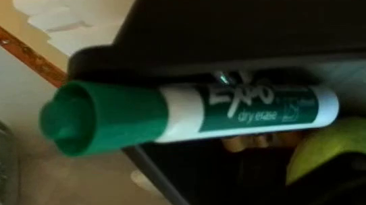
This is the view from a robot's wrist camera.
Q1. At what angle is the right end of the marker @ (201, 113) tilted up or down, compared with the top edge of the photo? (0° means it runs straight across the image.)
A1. 3° up

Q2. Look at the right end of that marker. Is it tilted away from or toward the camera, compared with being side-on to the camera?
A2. away

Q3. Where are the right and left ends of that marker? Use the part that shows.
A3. (339, 105) and (38, 122)

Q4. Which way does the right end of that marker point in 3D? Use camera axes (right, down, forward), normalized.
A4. [0.73, -0.01, 0.68]

